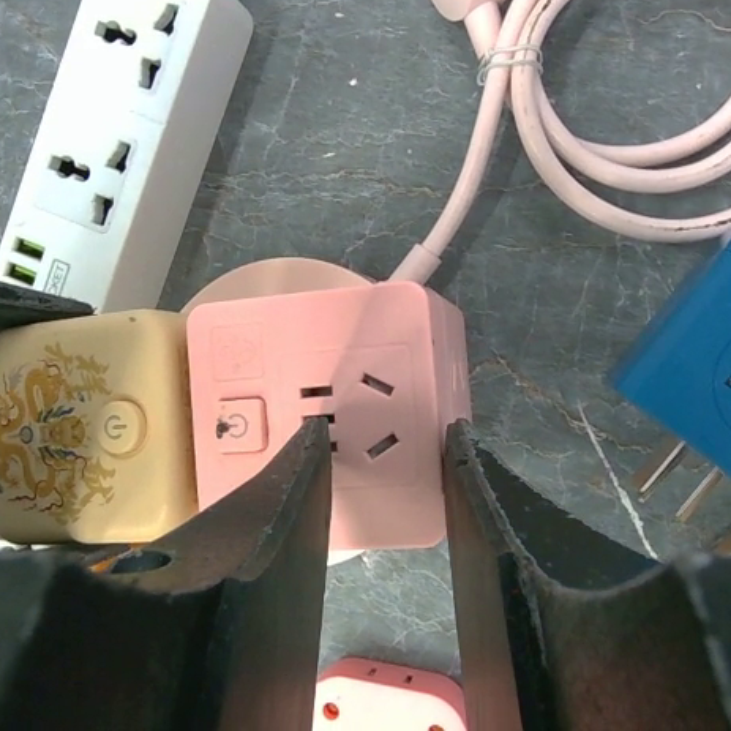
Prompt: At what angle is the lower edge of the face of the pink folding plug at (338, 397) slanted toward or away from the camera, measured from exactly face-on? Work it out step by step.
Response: Normal (right, down, forward): (-0.19, -0.04, -0.98)
Result: 0 deg

